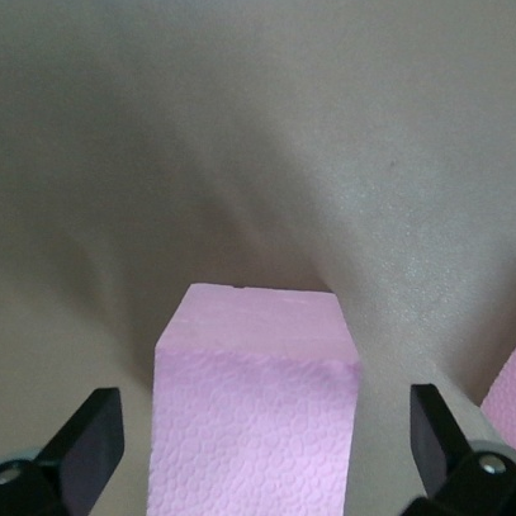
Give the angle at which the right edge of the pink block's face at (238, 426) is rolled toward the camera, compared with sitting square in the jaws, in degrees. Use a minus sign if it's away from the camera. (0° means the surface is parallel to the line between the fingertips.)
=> -5
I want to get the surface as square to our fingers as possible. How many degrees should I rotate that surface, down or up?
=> Turn it 1° up
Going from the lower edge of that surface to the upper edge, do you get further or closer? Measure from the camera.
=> Closer
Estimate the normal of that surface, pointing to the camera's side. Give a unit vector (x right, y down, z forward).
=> [0.01, 0.22, -0.98]
